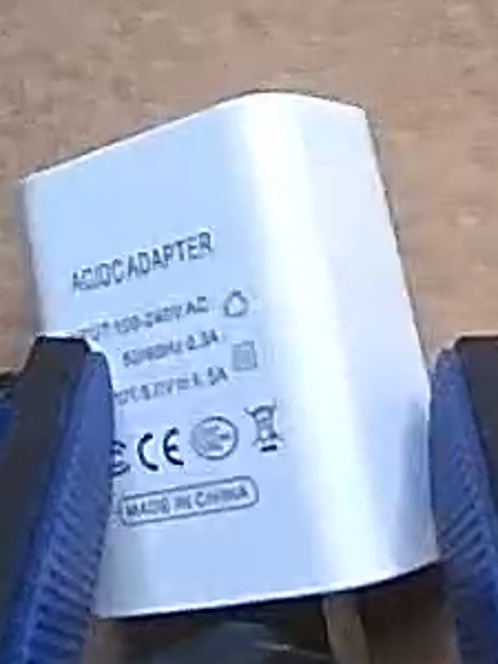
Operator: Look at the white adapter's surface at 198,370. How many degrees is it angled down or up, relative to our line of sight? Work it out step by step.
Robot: Normal (right, down, forward): (-0.54, -0.06, -0.84)
Result: 3 deg up
